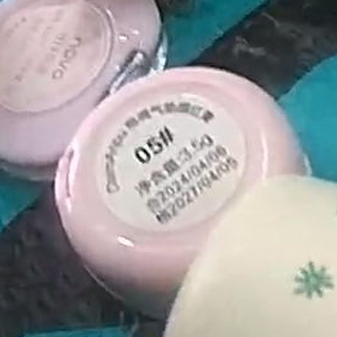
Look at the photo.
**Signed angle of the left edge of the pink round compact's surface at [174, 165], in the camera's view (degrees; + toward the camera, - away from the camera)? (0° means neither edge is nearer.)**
-17

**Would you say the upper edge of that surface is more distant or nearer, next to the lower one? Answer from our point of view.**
More distant

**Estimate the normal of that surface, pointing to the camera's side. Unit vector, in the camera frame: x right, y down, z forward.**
[-0.27, -0.49, -0.83]

